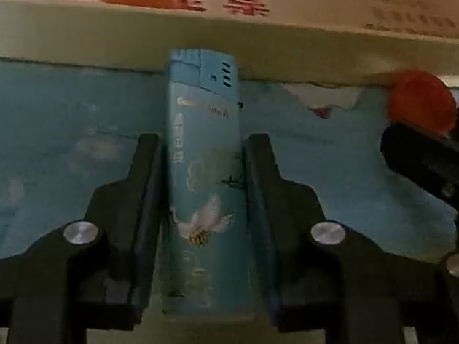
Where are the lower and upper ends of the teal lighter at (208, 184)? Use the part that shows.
(213, 318) and (202, 48)
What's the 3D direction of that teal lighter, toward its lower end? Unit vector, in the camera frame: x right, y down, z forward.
[0.06, 0.91, -0.41]
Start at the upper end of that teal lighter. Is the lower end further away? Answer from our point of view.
No
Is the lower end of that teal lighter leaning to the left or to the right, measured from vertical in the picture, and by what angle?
2° to the right
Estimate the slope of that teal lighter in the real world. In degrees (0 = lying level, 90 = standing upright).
1°
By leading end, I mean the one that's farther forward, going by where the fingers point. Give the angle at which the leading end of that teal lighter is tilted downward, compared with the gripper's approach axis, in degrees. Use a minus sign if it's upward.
-32
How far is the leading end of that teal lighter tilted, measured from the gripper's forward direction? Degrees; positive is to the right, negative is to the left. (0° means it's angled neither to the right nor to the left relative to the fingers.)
-2
